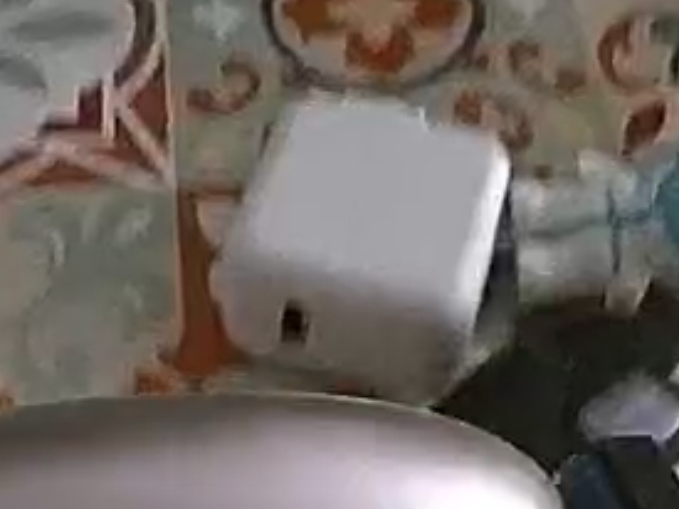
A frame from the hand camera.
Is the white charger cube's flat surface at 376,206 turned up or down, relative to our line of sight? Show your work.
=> Normal (right, down, forward): x=0.08, y=-0.62, z=-0.78
Result: Up.
